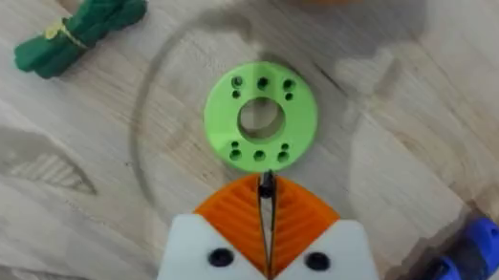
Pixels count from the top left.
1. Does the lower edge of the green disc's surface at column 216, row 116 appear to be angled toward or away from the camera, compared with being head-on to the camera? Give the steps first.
Normal (right, down, forward): (0.01, 0.28, -0.96)
Result: away from the camera
